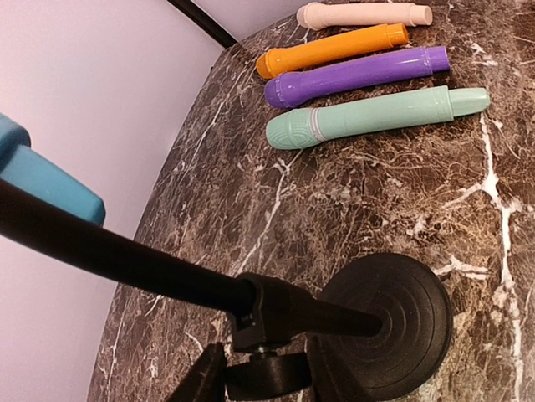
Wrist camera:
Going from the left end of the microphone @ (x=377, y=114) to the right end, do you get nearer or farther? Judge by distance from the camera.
nearer
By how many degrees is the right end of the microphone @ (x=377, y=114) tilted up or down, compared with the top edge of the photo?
up by 10°
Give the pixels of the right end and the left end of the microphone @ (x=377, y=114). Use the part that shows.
(x=489, y=98) and (x=266, y=136)
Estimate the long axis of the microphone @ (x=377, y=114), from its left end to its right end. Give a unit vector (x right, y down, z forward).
[0.78, -0.04, -0.62]
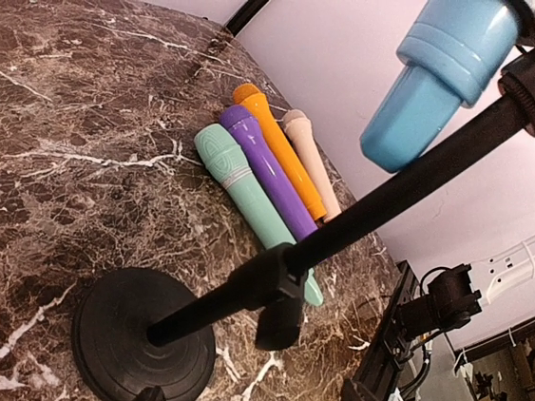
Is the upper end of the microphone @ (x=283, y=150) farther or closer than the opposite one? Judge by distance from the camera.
farther
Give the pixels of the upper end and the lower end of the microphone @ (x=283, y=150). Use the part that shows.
(x=242, y=84) and (x=321, y=217)
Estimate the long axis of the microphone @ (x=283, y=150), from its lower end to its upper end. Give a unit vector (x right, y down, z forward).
[-0.48, -0.87, 0.09]
